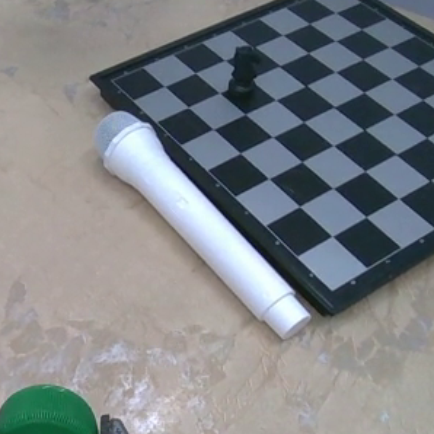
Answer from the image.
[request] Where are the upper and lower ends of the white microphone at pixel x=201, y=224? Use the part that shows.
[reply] x=105, y=117 and x=296, y=332
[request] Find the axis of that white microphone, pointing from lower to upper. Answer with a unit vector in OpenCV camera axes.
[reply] (-0.62, -0.68, 0.38)
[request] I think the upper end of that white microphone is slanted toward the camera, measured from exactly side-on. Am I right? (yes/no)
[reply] no
